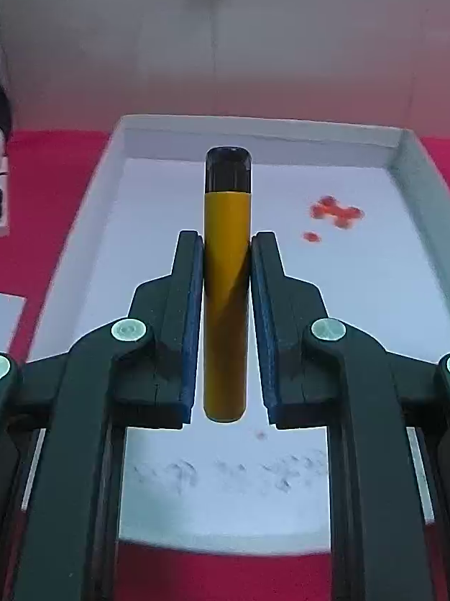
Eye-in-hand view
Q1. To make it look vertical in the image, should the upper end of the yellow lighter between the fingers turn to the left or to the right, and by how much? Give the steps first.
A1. Ends: upper x=229, y=147; lower x=223, y=422
Result: Turn it left by 1 degree

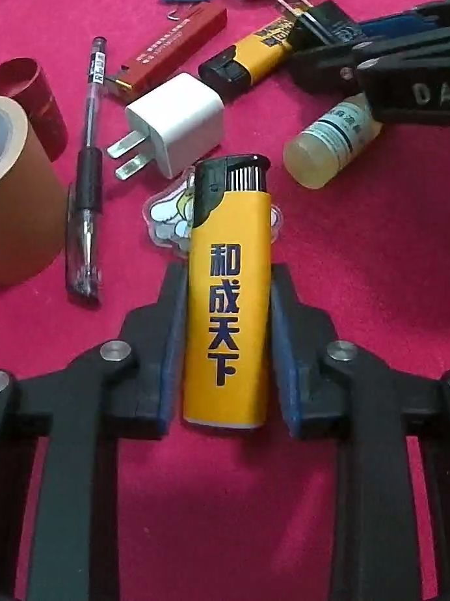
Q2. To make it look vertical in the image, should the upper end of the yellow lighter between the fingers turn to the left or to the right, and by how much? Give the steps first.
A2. Ends: upper x=233, y=154; lower x=222, y=429
Result: Turn it left by 2 degrees

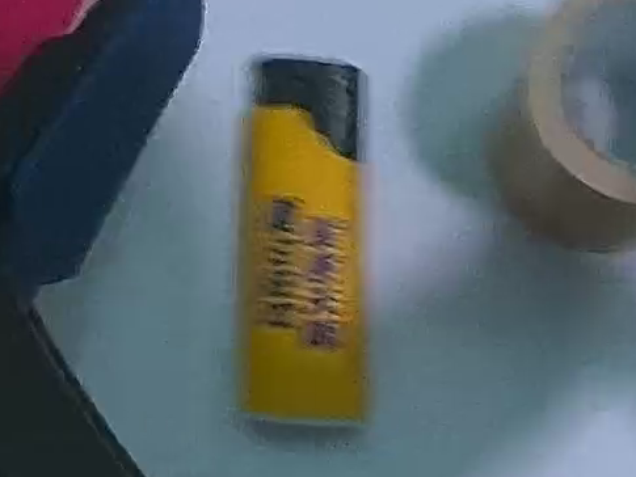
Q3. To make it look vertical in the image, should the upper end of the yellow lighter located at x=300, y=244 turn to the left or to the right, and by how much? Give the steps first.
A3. Ends: upper x=301, y=58; lower x=310, y=427
Result: Turn it right by 1 degree

